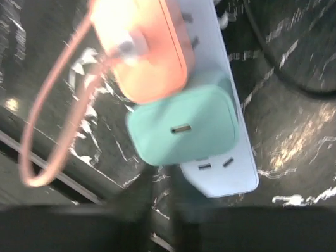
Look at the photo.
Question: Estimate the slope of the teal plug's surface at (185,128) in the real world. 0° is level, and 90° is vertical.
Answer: 2°

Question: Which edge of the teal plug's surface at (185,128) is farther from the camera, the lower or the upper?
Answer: lower

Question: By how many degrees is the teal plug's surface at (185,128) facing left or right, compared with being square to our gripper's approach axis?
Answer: 12° left

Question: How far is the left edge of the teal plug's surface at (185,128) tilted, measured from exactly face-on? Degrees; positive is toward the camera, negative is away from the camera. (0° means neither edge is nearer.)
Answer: -7

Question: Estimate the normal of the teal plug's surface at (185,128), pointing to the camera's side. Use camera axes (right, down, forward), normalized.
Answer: [-0.17, 0.38, -0.91]

